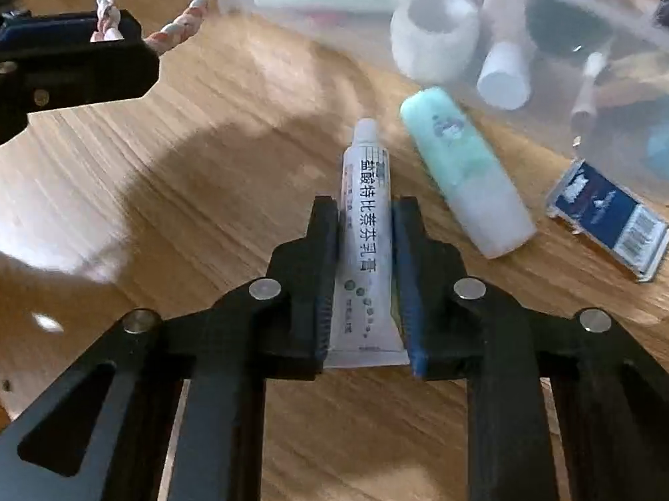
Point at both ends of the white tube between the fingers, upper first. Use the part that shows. (364, 118) and (363, 370)
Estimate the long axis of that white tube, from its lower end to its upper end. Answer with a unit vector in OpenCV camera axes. x=0.05, y=-0.89, z=0.46
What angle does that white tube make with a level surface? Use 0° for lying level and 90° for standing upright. 9°
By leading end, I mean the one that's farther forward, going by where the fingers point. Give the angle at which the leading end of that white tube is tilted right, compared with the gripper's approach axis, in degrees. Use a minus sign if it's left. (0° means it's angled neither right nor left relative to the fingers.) 0
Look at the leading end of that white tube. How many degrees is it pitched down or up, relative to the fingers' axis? 28° up
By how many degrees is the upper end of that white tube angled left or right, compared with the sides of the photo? 0°
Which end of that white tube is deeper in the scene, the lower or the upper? Upper
